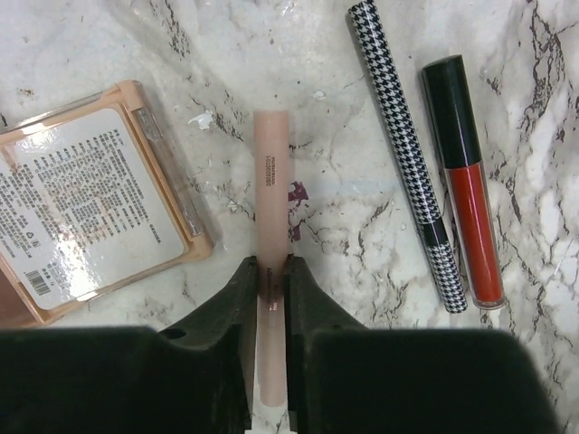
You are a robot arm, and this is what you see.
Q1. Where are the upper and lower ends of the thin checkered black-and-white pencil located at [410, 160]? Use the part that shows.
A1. [360, 3] and [458, 312]

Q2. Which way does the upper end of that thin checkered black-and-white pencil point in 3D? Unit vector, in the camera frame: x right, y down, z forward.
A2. [-0.39, -0.88, -0.26]

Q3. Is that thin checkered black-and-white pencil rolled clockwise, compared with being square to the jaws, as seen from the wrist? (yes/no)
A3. No.

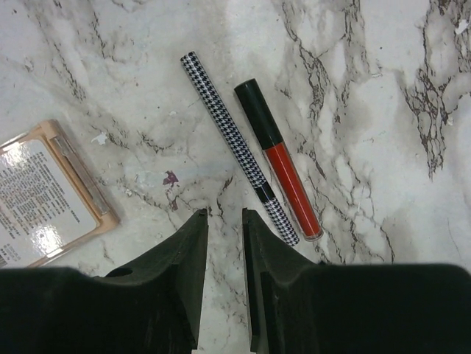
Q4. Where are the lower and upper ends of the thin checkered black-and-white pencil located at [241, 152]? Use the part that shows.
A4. [293, 245] and [186, 54]

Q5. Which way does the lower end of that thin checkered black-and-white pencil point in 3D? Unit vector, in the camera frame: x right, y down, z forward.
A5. [0.49, 0.85, 0.20]

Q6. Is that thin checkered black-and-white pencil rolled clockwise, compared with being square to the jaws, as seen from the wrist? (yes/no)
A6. No.

